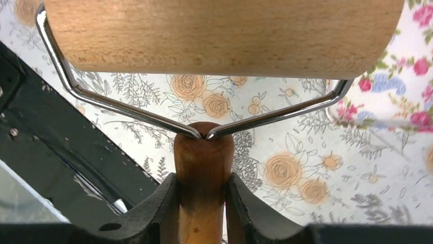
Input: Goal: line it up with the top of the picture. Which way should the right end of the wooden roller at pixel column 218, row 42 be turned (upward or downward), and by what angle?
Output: turn it up by 1 degree
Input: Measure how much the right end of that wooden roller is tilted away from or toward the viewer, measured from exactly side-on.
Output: away by 2 degrees
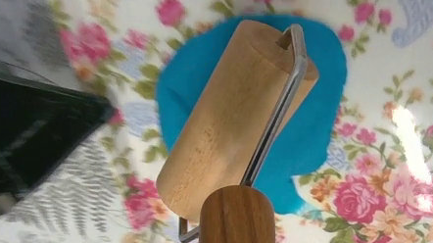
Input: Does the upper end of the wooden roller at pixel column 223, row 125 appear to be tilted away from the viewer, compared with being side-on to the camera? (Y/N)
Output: N
